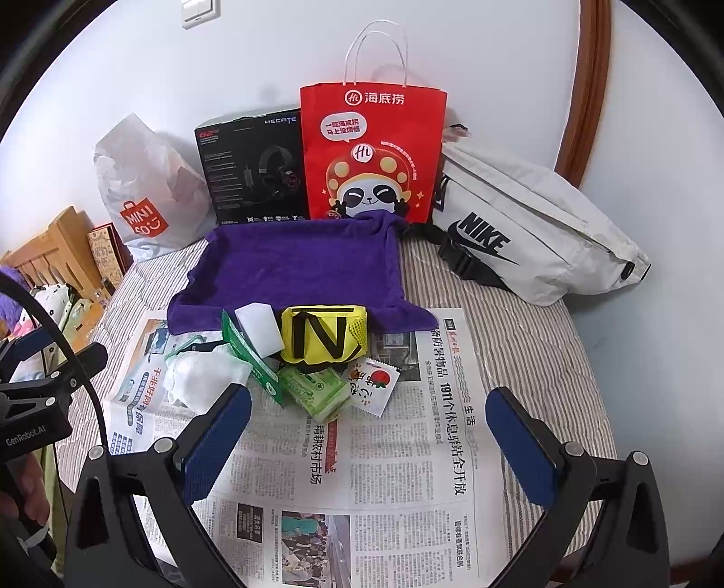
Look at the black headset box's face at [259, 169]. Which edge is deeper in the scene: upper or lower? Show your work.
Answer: Normal (right, down, forward): (-0.03, 0.73, -0.68)
Result: The lower edge
